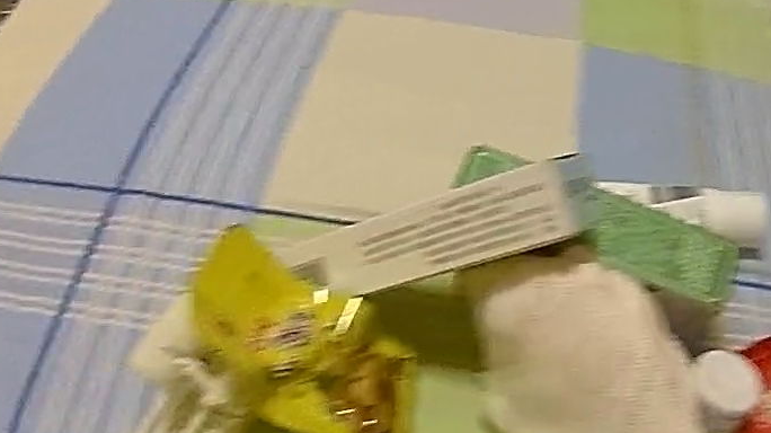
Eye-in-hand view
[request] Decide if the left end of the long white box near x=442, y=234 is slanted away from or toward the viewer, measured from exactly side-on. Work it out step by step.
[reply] Ends: left x=288, y=285; right x=596, y=186
Axis, right to left (right, down, forward): [-0.90, 0.31, 0.30]
Result: Away.
